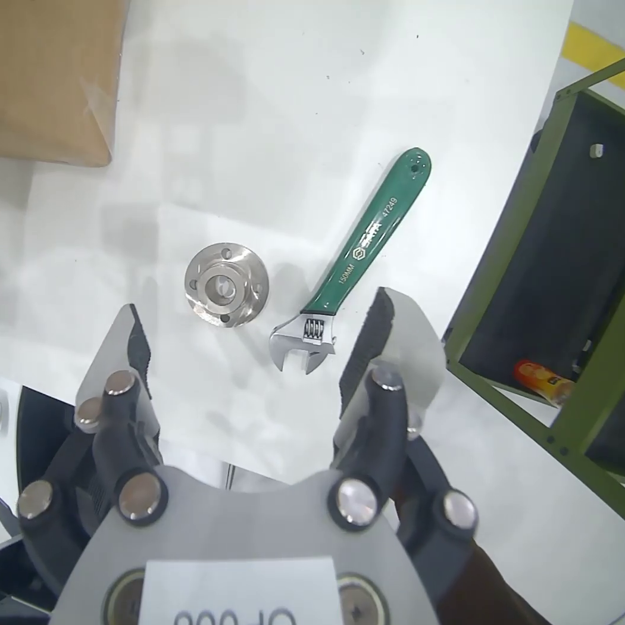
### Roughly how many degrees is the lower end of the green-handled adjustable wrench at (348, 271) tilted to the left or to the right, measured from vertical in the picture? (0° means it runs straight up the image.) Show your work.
Ends: lower (282, 371); upper (424, 151)
Result: 33 degrees to the left

